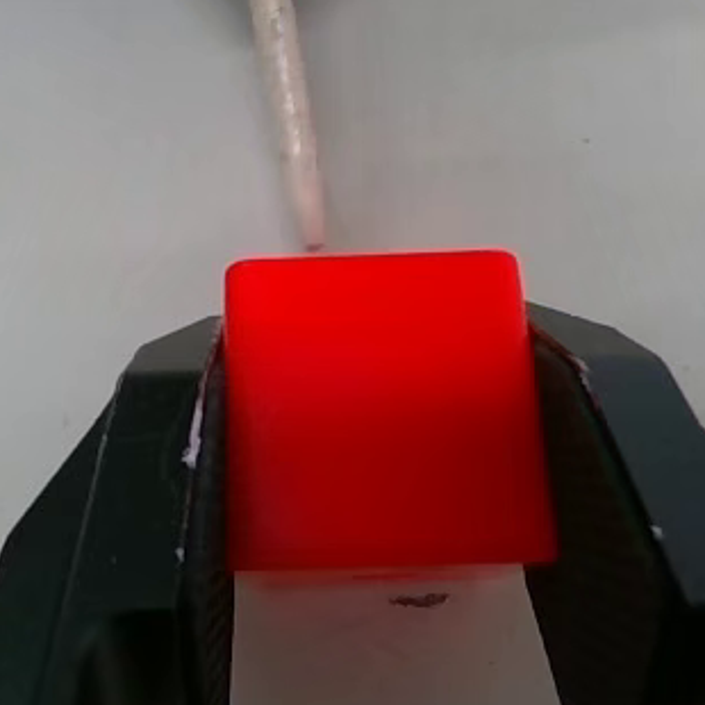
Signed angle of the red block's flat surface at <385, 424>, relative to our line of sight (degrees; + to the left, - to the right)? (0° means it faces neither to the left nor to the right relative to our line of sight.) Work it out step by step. Normal (right, down, forward): [0.03, -0.29, -0.96]
Result: -4
